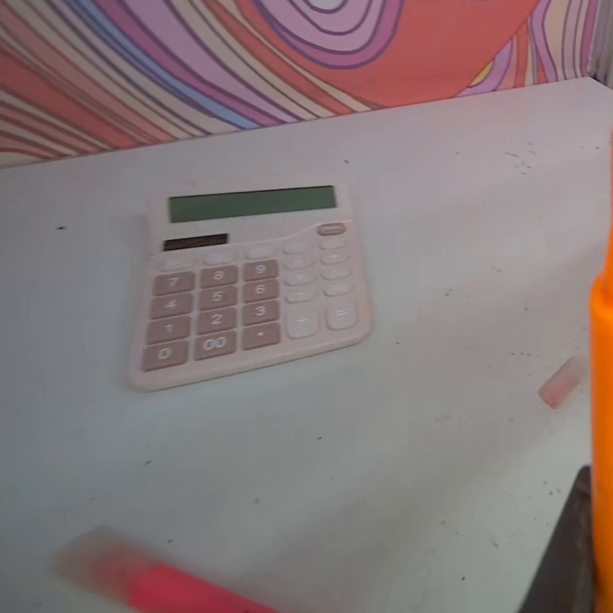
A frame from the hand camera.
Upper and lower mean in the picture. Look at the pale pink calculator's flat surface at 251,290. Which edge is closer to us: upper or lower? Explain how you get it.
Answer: Normal (right, down, forward): (-0.18, -0.59, -0.79)
Result: Lower.
